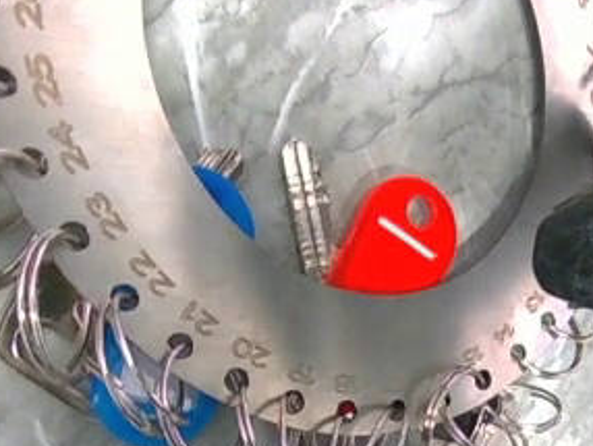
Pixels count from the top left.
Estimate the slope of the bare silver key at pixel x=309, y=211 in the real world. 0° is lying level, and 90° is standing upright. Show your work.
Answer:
Ends: upper x=295, y=139; lower x=323, y=281
Axis, lower to upper (right, down, forward): [-0.18, -0.98, 0.04]
Up: [0.43, -0.07, -0.90]
Result: 3°.
